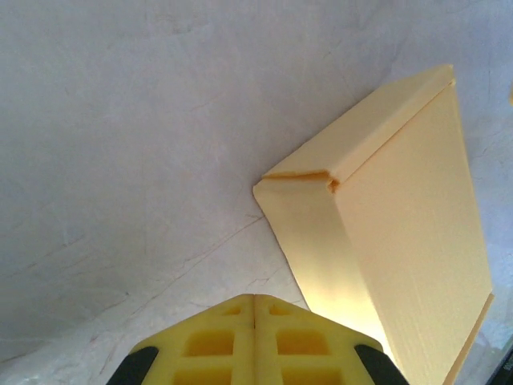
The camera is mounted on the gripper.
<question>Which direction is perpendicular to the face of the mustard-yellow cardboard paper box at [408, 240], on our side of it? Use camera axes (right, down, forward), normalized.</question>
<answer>(0.59, 0.06, -0.81)</answer>
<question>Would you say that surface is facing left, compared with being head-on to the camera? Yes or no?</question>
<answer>No.</answer>
